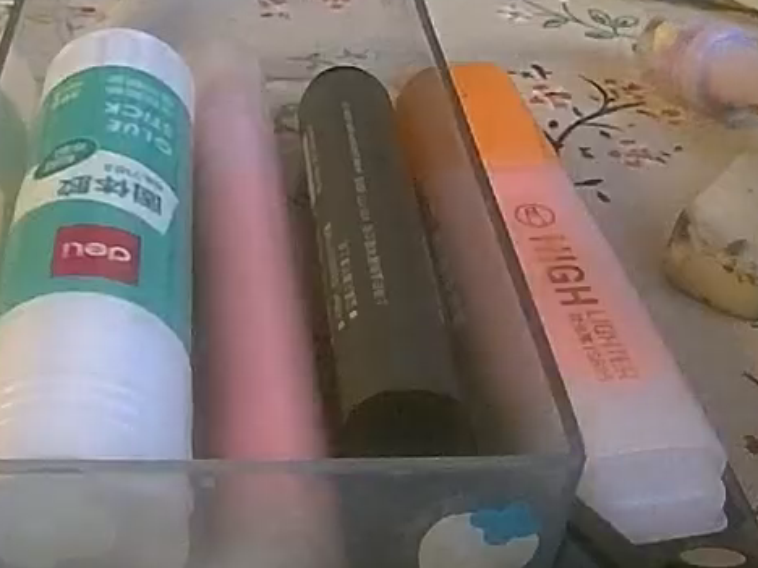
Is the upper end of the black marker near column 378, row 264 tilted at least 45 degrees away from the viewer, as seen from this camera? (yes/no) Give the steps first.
Ends: upper column 351, row 65; lower column 403, row 463
Axis, lower to upper (right, down, forward): [-0.08, -0.61, 0.79]
Result: Yes.
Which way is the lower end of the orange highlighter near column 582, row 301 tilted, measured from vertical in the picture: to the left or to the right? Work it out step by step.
Ends: lower column 688, row 547; upper column 468, row 59
Result: Right.
